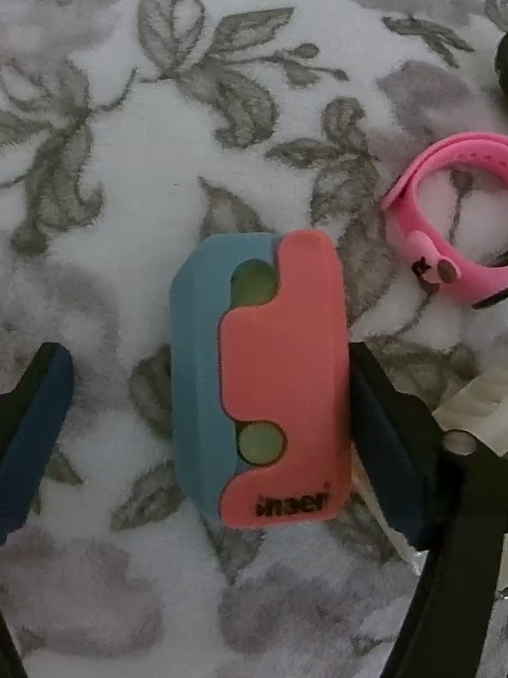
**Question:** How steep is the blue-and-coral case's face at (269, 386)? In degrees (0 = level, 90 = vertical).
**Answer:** 3 degrees

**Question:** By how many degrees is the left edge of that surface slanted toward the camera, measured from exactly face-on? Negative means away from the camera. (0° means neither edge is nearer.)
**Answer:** 4

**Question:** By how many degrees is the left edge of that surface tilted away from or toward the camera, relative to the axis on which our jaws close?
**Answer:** Away from the camera by 5 degrees

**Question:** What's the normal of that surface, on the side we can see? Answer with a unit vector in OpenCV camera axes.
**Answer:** (0.04, -0.07, -1.00)

